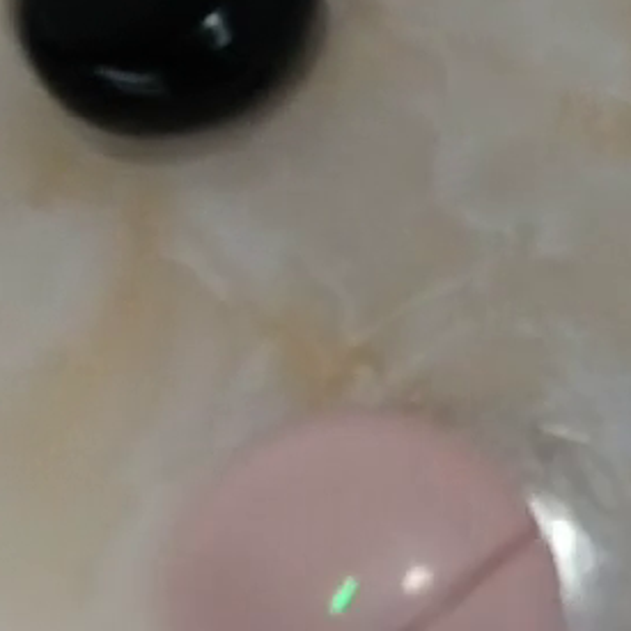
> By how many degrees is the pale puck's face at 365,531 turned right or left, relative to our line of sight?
7° left.
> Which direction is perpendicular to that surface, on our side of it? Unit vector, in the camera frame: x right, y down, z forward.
x=-0.16, y=-0.27, z=-0.95
